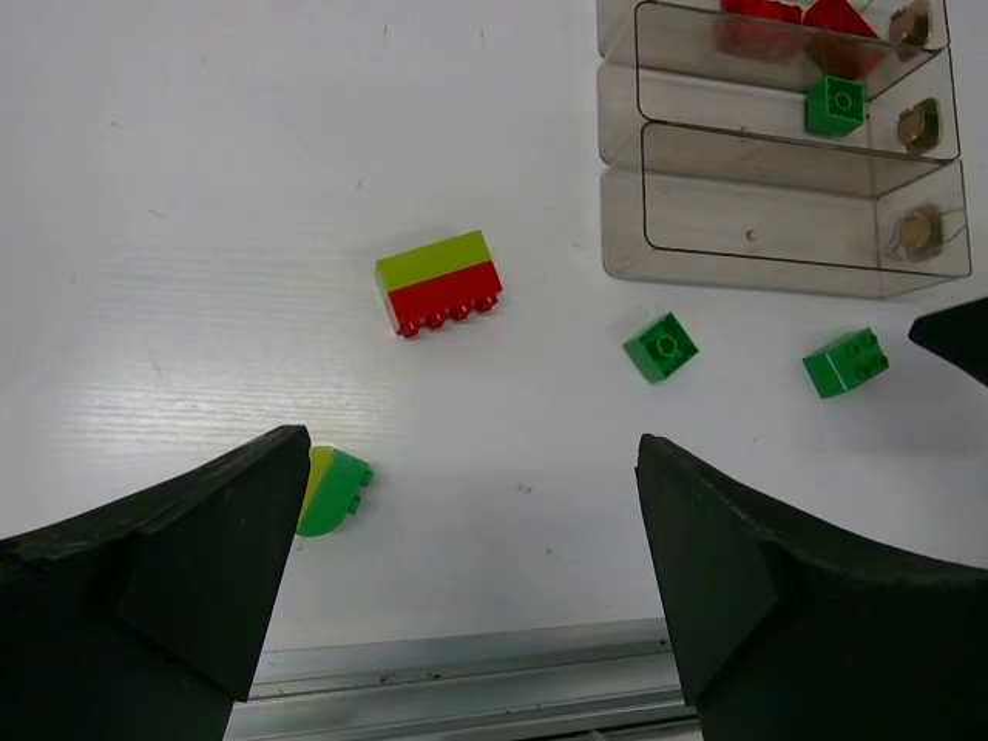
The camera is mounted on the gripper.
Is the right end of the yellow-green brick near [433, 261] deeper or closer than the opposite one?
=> deeper
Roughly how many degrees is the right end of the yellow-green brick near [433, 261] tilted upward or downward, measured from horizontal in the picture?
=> 16° up
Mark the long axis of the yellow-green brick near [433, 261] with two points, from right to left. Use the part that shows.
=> [487, 245] and [378, 277]
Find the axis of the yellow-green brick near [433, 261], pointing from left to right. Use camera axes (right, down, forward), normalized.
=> (0.91, -0.32, 0.25)
